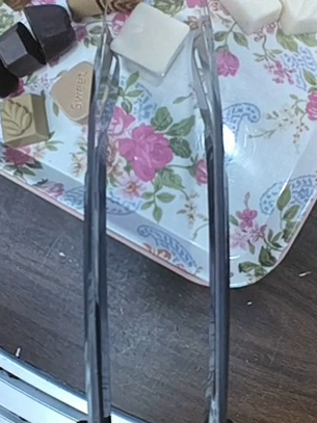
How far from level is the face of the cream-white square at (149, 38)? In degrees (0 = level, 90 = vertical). 6 deg
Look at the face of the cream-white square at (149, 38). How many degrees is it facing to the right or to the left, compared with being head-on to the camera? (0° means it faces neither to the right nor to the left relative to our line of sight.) to the left by 2 deg
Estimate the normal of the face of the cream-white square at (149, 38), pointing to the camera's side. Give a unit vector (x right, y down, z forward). x=-0.01, y=0.14, z=-0.99
